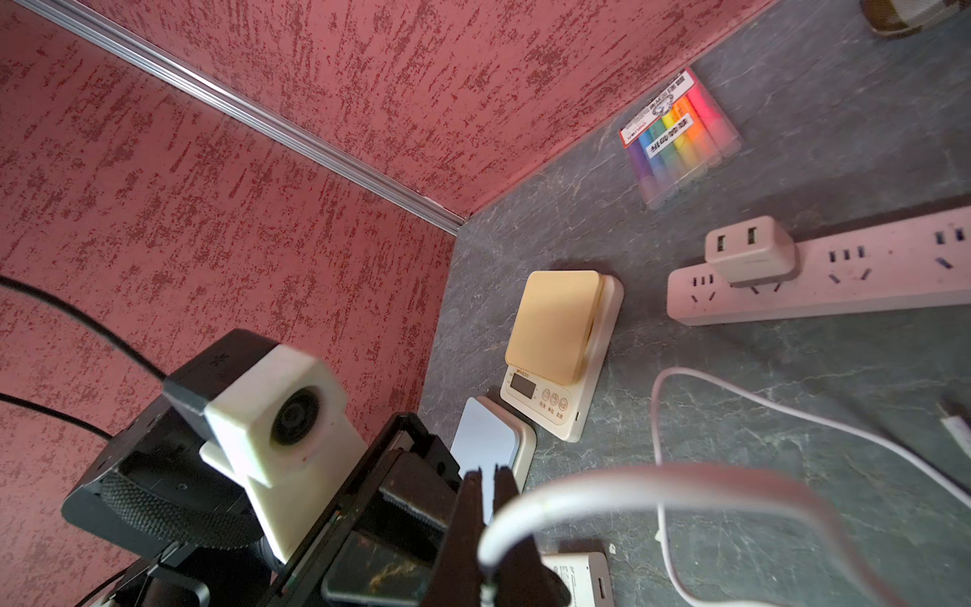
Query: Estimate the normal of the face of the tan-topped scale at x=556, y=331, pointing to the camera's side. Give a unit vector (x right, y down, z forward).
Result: (-0.80, -0.32, -0.51)
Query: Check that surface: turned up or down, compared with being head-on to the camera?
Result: up
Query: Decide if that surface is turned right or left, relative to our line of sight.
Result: left
